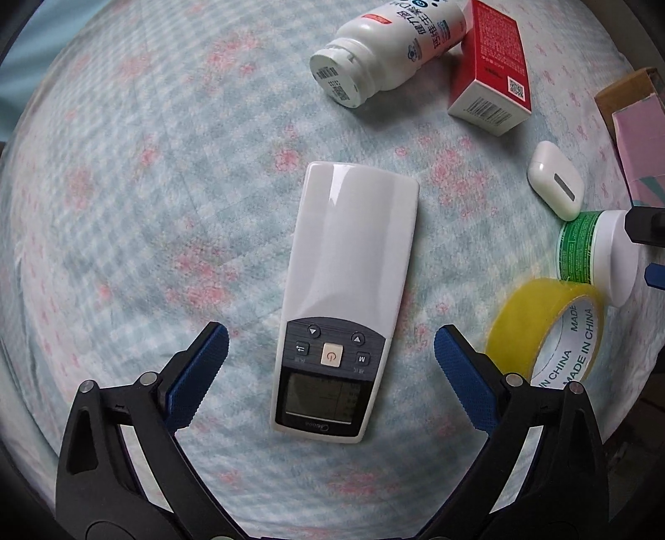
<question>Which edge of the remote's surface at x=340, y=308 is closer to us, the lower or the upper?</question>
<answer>the upper edge</answer>
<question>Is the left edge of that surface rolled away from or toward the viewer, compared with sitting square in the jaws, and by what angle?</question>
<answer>away from the viewer by 1 deg</answer>
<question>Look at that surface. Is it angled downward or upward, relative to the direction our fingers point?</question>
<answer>upward</answer>
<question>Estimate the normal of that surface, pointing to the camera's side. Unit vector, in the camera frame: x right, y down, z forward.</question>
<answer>(-0.01, 0.10, -0.99)</answer>
